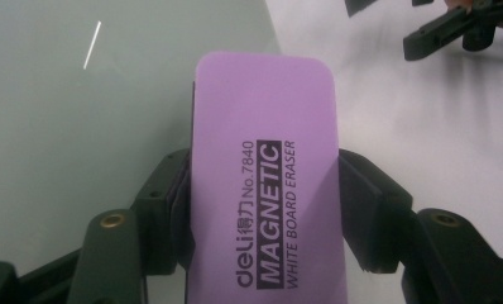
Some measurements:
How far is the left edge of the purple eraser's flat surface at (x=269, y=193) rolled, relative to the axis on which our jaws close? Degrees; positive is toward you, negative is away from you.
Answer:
5
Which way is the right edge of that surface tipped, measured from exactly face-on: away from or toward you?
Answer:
away
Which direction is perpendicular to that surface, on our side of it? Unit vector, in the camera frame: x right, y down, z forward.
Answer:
x=0.15, y=-0.20, z=-0.97
